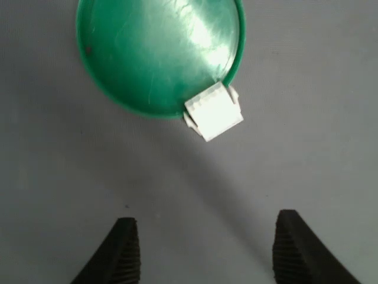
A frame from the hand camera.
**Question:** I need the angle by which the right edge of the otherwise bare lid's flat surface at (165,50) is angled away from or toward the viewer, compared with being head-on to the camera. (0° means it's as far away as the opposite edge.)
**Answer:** 2 degrees away

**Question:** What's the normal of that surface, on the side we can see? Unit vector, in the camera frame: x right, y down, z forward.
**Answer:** [0.10, 0.22, -0.97]

